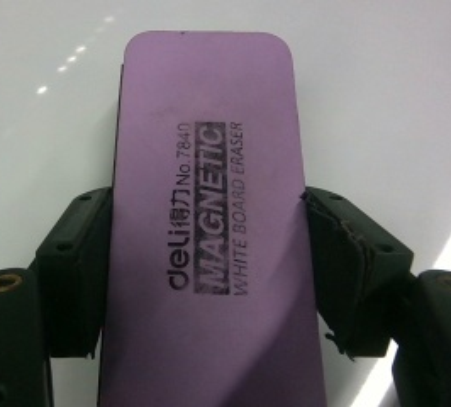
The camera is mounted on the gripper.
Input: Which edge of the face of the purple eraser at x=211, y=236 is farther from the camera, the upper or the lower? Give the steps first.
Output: Normal (right, down, forward): x=0.13, y=-0.30, z=-0.94
Result: upper
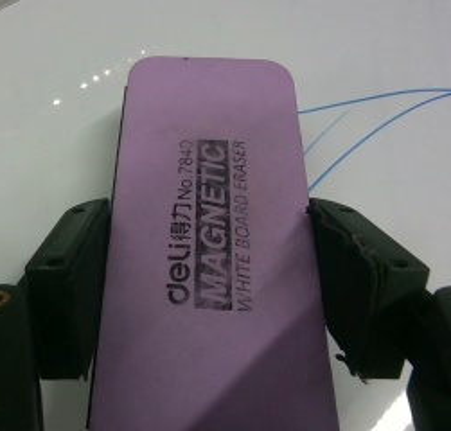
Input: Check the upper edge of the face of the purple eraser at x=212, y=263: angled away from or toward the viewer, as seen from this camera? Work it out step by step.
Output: Normal (right, down, forward): x=0.14, y=-0.41, z=-0.90
Result: away
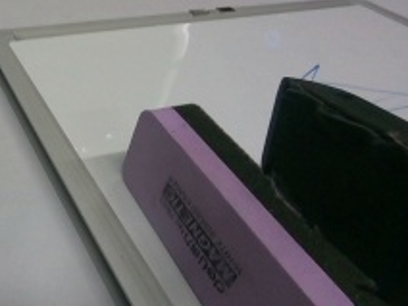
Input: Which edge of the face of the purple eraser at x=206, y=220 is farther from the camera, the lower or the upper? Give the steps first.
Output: Normal (right, down, forward): x=-0.76, y=0.15, z=-0.63
Result: lower
